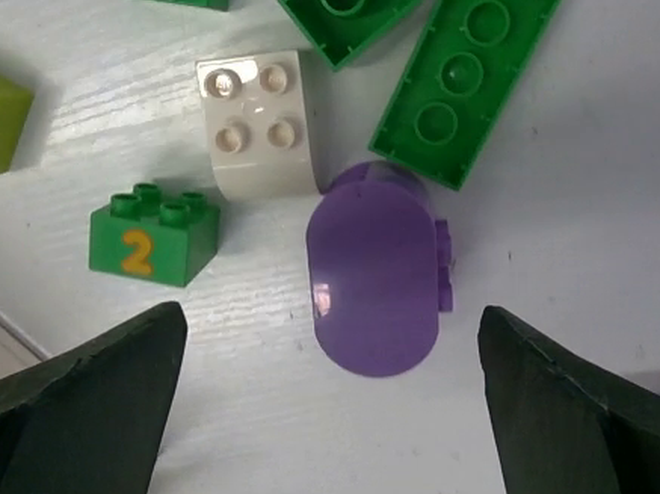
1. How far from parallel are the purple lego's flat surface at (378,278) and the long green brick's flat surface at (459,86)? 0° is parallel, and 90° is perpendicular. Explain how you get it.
Normal (right, down, forward): x=-0.13, y=0.28, z=-0.95
Other normal: x=-0.19, y=0.29, z=-0.94
Result: 3 deg.
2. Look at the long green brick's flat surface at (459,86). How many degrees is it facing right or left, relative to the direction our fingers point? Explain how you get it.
Normal (right, down, forward): x=-0.19, y=0.29, z=-0.94
Fingers: x=0.03, y=-0.77, z=0.64
Result: 10 deg left.
